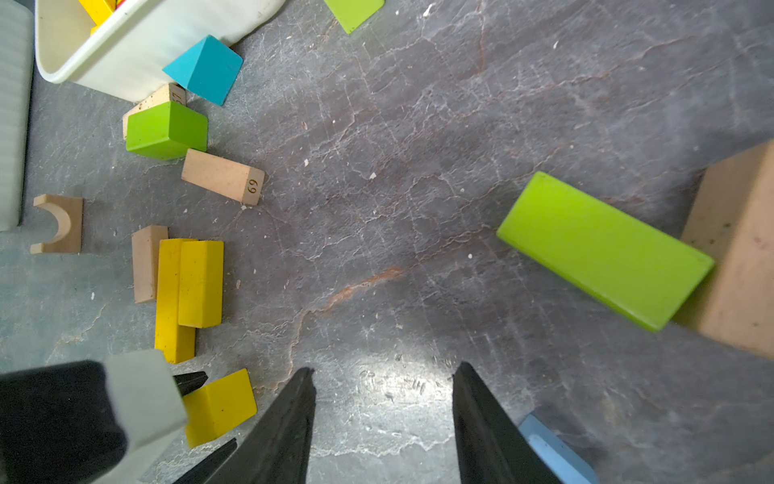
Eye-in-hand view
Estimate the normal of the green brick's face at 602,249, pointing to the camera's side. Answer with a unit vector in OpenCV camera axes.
x=-0.37, y=-0.06, z=-0.93
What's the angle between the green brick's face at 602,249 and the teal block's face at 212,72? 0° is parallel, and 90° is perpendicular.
90°
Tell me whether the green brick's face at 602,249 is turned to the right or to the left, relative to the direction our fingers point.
left
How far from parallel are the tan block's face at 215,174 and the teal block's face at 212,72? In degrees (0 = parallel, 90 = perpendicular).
89°
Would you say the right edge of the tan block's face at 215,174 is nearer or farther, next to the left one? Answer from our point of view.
nearer
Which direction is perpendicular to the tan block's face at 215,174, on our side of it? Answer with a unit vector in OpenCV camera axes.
x=-0.38, y=-0.03, z=-0.92
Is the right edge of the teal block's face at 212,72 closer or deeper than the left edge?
deeper
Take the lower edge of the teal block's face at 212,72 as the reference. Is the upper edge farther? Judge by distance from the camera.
no
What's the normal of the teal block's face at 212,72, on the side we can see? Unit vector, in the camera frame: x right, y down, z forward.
x=0.74, y=0.58, z=-0.34
